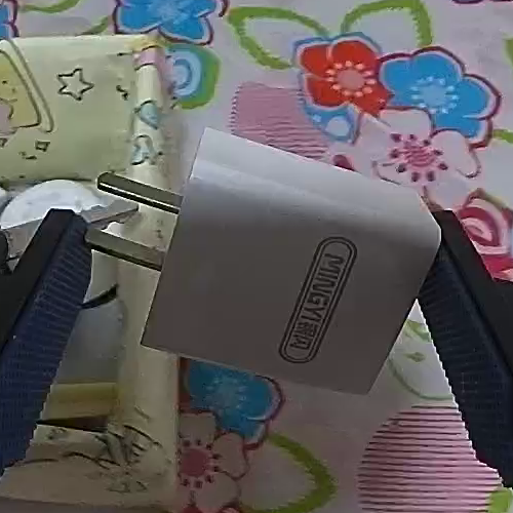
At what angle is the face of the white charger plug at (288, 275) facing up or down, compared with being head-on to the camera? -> Down by 29°
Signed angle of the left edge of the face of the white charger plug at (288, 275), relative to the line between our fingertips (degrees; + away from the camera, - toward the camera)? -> 1
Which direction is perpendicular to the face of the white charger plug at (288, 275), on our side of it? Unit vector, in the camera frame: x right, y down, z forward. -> x=-0.01, y=0.46, z=-0.89
